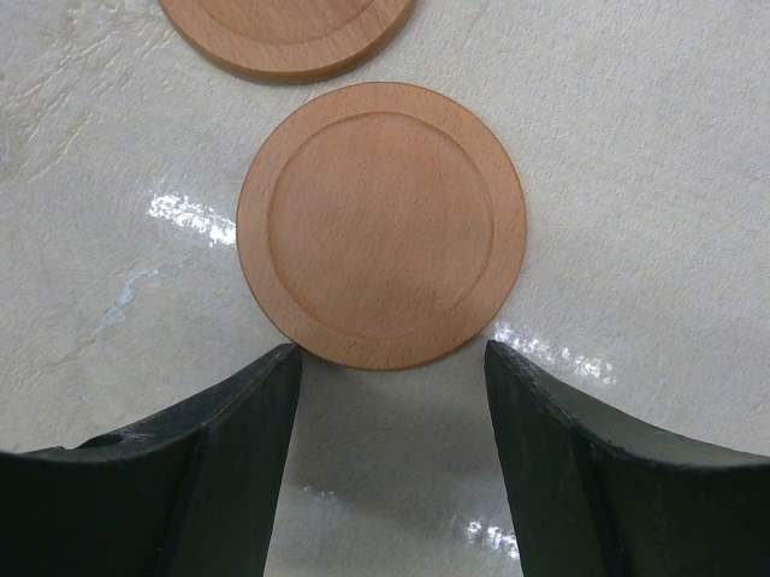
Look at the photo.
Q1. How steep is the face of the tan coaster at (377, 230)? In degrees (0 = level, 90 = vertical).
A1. 1°

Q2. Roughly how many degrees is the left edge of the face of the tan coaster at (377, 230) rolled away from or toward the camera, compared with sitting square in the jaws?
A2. 0°

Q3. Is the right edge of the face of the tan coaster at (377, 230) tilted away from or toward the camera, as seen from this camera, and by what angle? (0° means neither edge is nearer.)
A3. toward by 2°

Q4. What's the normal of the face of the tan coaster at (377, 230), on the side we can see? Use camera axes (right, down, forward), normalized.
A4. (-0.02, -0.04, -1.00)

